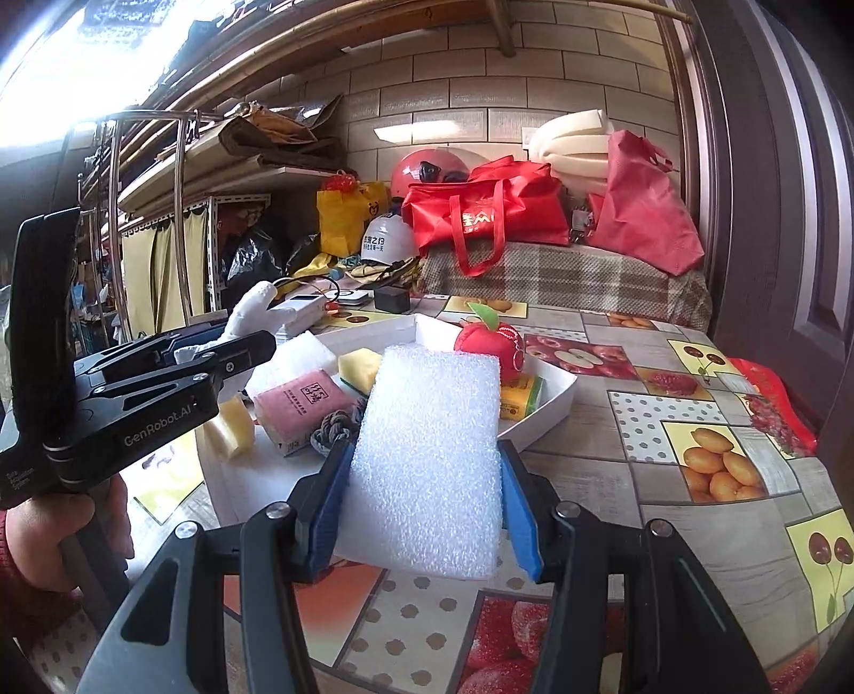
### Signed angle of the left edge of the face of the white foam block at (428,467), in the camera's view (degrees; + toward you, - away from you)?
-3

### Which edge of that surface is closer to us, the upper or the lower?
lower

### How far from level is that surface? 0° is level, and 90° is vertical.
23°

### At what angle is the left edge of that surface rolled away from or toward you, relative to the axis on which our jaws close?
away by 4°

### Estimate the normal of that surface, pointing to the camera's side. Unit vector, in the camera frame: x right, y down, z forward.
[-0.06, -0.69, -0.72]

